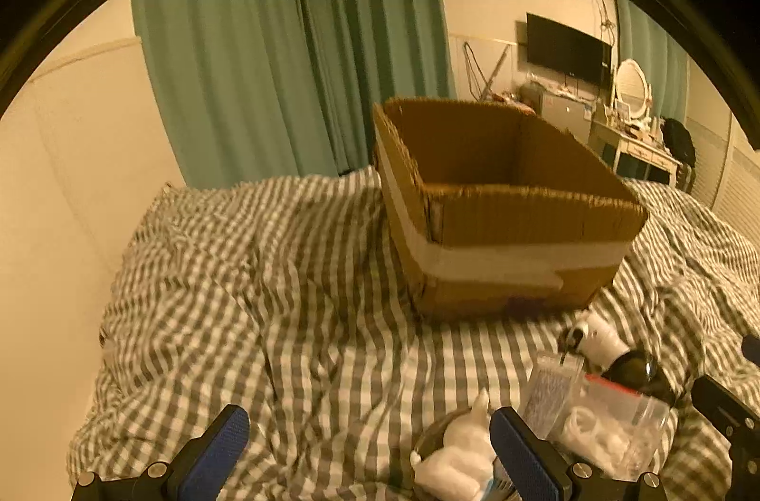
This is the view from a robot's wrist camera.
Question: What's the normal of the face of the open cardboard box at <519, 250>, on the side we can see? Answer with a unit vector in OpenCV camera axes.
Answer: (0.07, 0.64, -0.77)

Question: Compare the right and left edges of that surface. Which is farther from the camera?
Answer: right

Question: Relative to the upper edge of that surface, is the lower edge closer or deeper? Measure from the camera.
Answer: deeper

